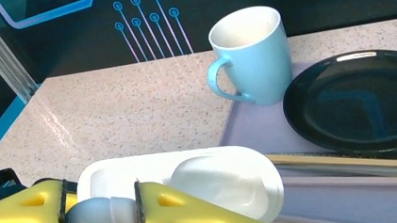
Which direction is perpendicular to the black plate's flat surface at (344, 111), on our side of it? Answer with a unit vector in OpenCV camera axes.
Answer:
x=-0.31, y=-0.67, z=-0.67
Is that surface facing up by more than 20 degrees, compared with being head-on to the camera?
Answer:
Yes.
